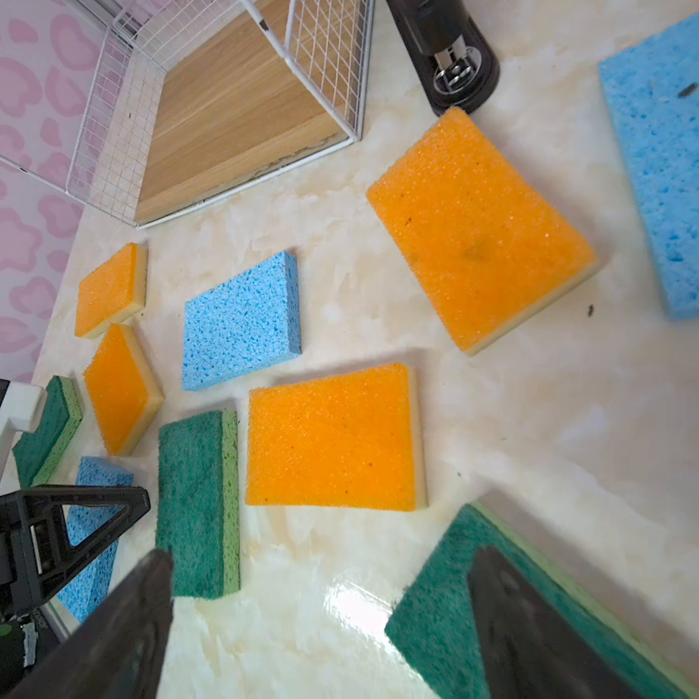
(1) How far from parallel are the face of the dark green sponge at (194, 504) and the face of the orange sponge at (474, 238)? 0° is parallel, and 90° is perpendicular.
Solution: 1°
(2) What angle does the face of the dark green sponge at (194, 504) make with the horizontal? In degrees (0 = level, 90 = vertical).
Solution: 1°
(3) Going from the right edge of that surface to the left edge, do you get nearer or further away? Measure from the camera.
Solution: Further away
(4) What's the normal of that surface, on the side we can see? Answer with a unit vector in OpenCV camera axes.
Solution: x=-0.53, y=-0.22, z=-0.82
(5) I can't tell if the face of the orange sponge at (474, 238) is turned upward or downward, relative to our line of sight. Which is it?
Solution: Up
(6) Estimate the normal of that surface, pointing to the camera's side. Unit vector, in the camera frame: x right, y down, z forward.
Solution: x=-0.53, y=-0.20, z=-0.82
